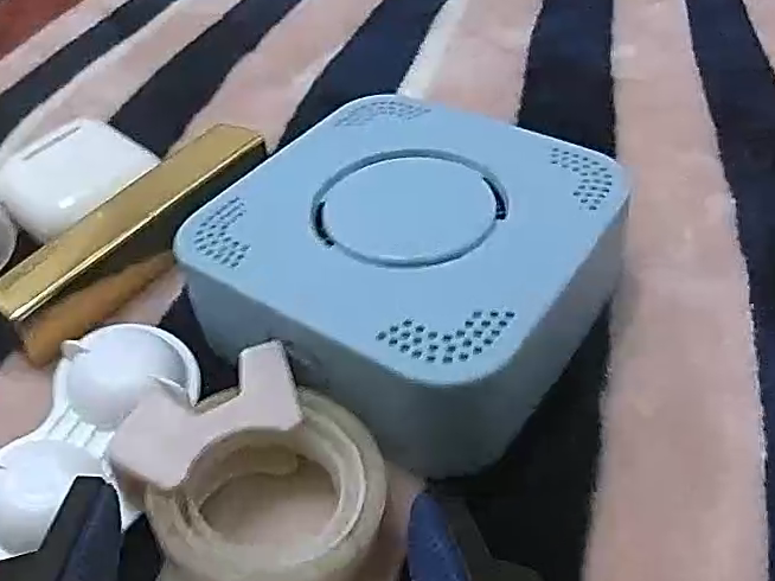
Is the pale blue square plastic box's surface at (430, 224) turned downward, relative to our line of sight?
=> no
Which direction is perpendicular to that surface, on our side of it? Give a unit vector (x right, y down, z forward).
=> (-0.07, -0.73, -0.68)
